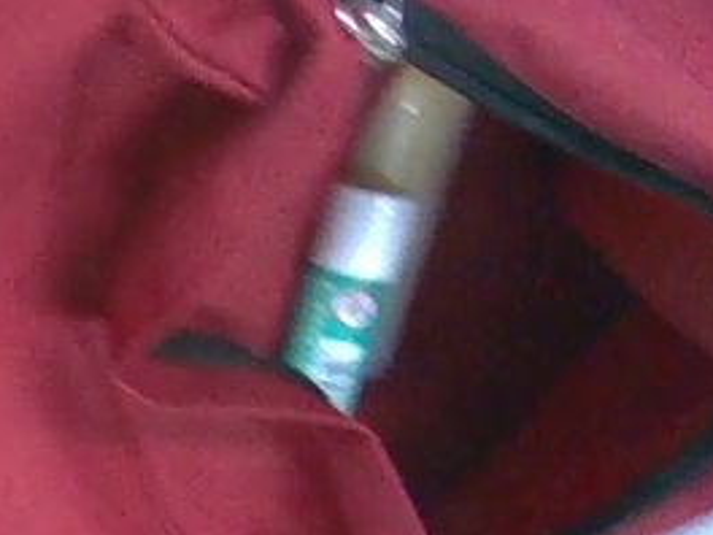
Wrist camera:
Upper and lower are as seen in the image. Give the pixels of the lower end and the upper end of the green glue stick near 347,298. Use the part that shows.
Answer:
312,401 and 382,192
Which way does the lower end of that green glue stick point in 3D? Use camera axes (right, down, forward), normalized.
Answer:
(-0.27, 0.96, 0.11)
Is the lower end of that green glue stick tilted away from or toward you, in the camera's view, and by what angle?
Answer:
8° away
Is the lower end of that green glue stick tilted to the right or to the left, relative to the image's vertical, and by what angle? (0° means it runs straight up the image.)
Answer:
18° left
